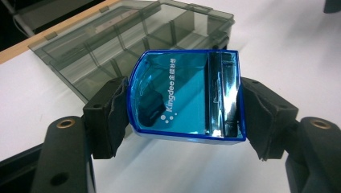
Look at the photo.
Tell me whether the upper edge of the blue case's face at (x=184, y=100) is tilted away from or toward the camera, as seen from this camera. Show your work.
Normal (right, down, forward): [-0.10, -0.36, -0.93]
Result: away
